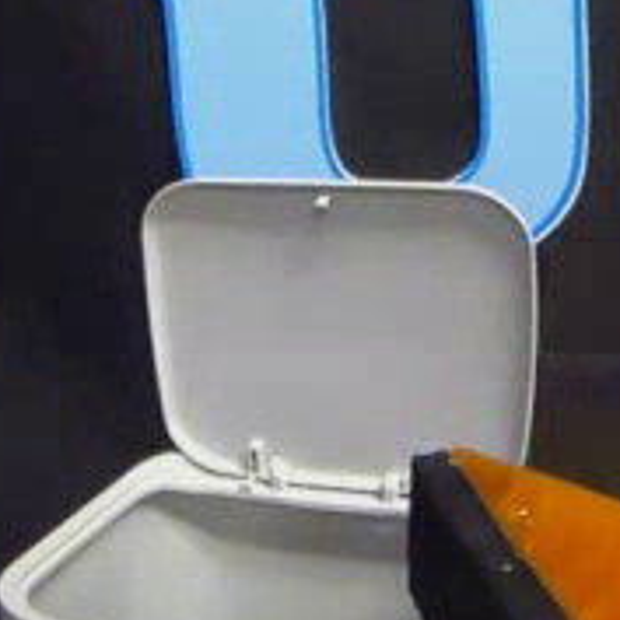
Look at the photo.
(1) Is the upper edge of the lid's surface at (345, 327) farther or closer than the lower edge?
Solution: closer
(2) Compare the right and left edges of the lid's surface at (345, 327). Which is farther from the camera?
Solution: left
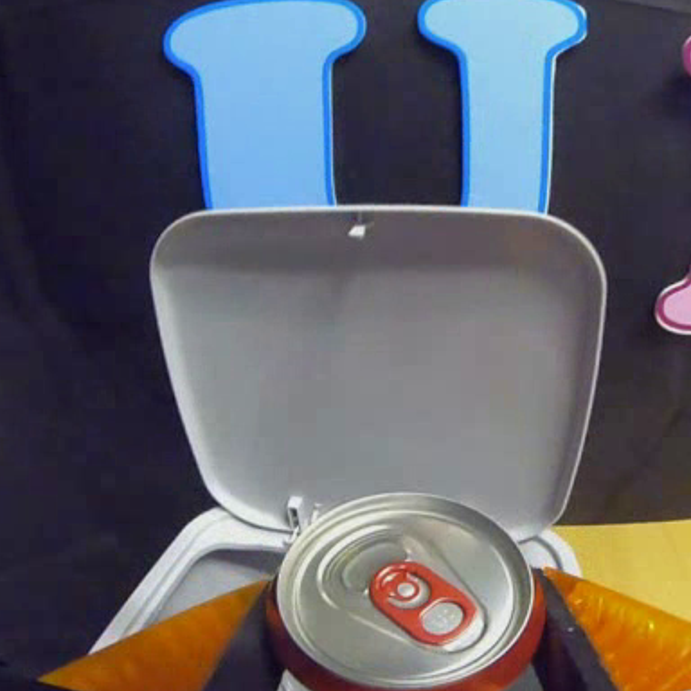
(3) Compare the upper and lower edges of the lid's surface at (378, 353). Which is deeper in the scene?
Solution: lower
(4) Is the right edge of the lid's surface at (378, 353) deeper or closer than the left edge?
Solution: closer
